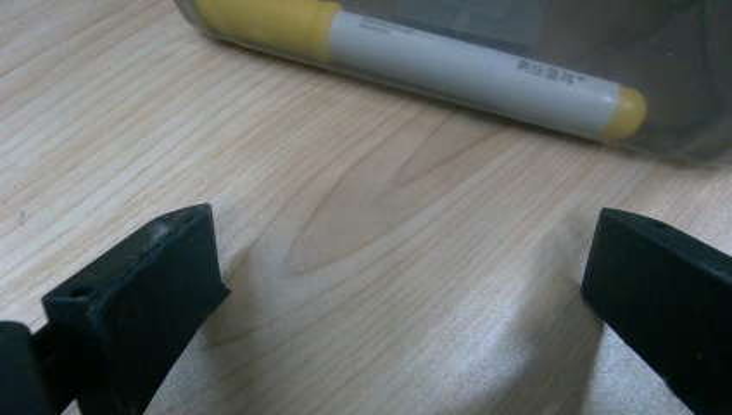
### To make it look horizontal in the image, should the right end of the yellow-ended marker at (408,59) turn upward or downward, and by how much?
Turn it 13 deg up.

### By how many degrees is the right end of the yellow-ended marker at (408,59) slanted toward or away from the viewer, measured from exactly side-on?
7 deg toward.

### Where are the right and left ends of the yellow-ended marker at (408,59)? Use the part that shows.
(645,117) and (176,5)

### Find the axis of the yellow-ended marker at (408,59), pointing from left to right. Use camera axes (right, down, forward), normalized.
(0.96, 0.27, -0.10)

